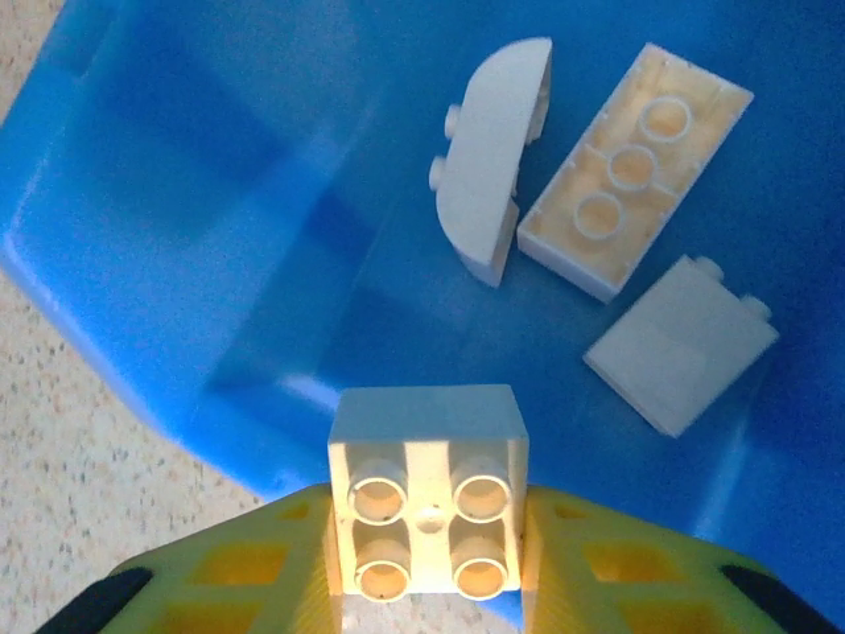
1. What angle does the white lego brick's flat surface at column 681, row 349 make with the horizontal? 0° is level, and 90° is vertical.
1 degree
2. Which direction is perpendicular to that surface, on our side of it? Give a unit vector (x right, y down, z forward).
x=-0.23, y=-0.13, z=-0.97
